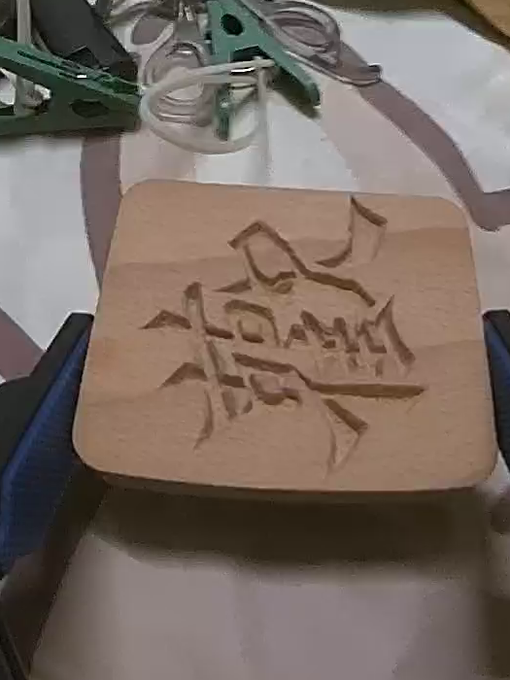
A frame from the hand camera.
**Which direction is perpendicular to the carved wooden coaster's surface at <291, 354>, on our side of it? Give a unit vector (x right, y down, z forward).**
[0.02, -0.40, -0.92]

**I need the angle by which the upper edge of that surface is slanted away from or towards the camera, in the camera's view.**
22° away

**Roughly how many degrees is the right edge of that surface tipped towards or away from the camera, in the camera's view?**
5° away

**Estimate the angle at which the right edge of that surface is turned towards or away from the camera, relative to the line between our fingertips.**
3° away

